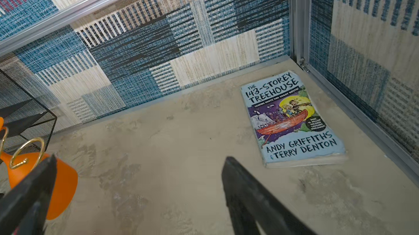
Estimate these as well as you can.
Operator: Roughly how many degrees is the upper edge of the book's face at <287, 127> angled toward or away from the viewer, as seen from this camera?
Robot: 30° away from the viewer
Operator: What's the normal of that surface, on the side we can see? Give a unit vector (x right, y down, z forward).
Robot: x=-0.32, y=-0.52, z=-0.79
